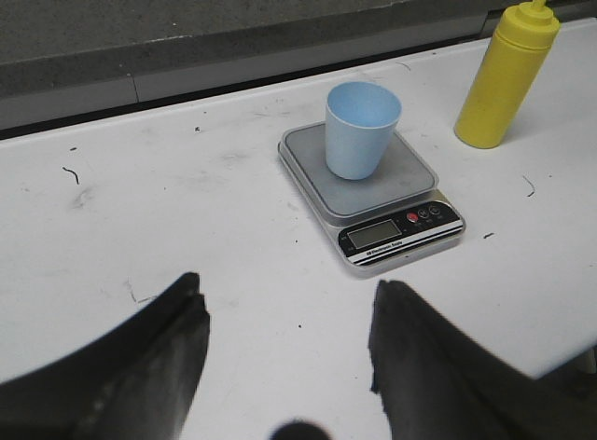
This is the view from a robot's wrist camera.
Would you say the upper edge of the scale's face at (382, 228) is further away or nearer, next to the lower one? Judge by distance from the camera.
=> further away
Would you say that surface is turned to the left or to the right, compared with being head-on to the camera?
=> right
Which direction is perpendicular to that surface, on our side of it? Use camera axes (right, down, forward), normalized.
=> [0.13, -0.56, -0.82]
